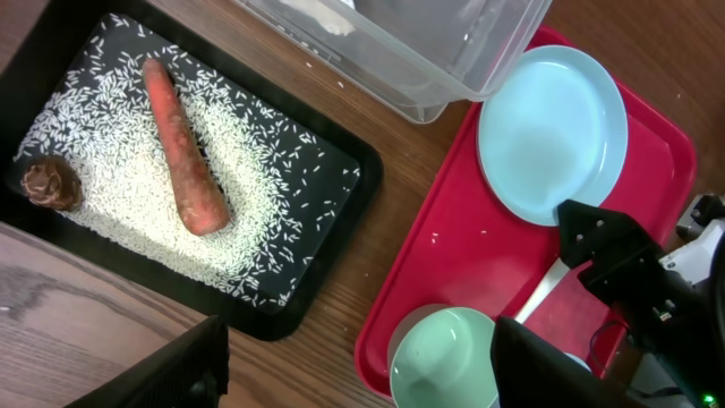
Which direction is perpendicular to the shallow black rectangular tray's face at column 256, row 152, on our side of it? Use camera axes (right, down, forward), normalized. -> x=0.25, y=0.06, z=-0.97
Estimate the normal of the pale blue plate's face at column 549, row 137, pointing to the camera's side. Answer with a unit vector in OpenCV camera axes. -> x=0.24, y=0.10, z=-0.97
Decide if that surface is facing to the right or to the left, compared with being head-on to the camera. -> To the right
